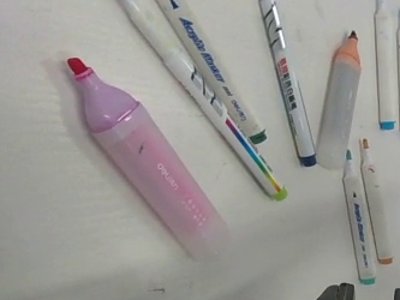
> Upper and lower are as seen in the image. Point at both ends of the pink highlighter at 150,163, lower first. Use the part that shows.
217,252 and 70,58
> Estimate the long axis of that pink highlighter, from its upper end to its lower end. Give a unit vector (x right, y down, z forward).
x=0.49, y=0.80, z=0.35
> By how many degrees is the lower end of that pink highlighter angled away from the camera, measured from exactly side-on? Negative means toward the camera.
20
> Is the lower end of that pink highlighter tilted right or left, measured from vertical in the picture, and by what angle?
Right by 37 degrees
